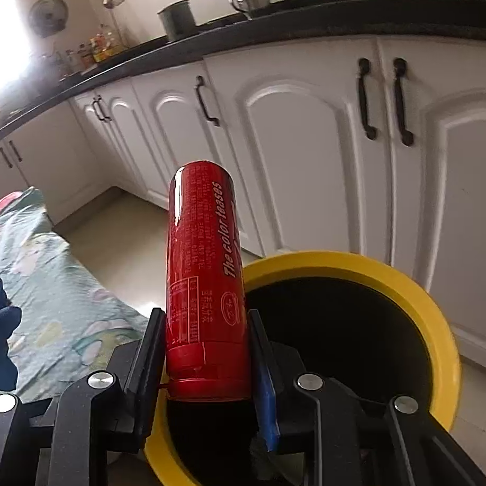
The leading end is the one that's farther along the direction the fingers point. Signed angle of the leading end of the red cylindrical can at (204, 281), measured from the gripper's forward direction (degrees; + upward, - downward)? 43
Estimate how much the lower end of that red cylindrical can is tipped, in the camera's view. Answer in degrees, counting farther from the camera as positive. -29
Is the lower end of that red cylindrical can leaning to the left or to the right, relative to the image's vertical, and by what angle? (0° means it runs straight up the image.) Right by 3°.
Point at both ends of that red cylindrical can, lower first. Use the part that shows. (210, 401) and (198, 161)
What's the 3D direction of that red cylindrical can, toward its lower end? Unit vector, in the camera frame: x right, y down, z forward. x=0.10, y=0.85, z=-0.52
